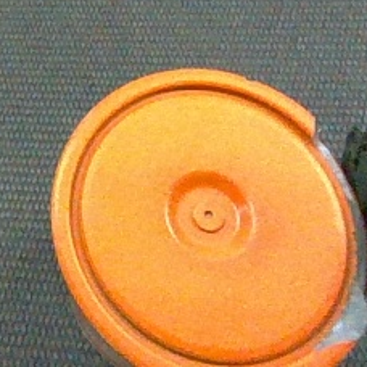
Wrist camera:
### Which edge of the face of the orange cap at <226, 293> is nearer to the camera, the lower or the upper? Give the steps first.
Normal (right, down, forward): x=0.18, y=-0.28, z=-0.94
Result: The lower edge.

